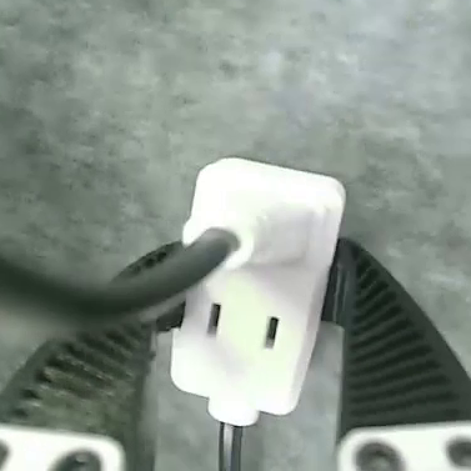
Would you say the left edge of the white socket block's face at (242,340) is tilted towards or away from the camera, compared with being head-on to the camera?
away

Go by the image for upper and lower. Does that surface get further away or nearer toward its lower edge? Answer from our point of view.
further away

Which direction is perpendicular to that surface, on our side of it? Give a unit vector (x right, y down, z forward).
[-0.21, 0.21, -0.96]

